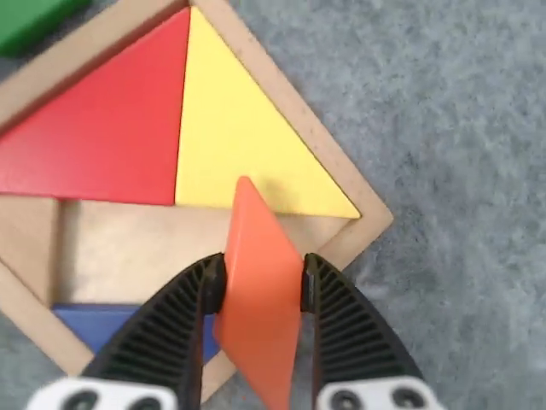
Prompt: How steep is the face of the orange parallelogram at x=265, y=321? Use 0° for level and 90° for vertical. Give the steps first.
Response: Normal (right, down, forward): [0.36, 0.04, -0.93]
Up: [0.21, -0.03, -0.98]
Result: 10 deg

